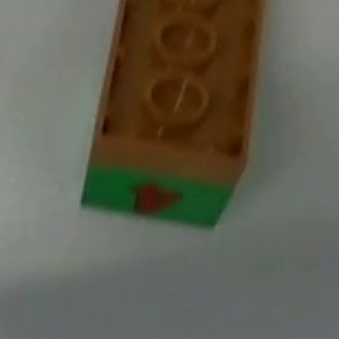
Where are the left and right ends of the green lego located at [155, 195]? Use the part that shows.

[85, 183] and [228, 208]

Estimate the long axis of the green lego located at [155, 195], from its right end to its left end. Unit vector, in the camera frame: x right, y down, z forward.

x=-0.98, y=-0.19, z=-0.08

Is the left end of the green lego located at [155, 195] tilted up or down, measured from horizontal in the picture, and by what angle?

10° up

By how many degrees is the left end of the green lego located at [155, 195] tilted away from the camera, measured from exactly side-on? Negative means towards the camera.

-4

